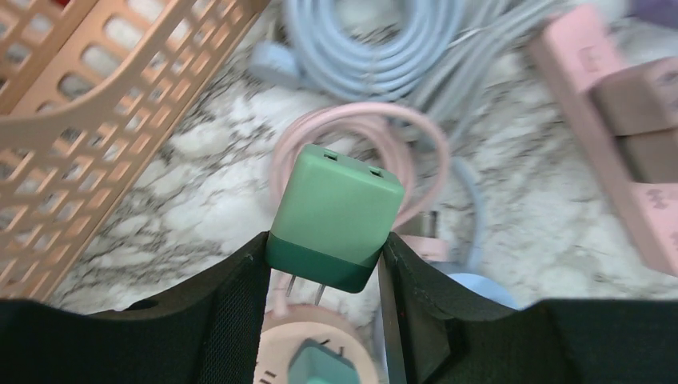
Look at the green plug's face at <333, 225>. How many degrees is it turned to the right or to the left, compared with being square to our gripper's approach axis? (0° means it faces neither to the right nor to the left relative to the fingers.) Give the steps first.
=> Normal (right, down, forward): [-0.02, 0.27, -0.96]
Fingers: [0.00, -0.76, 0.65]
Result: 2 deg left
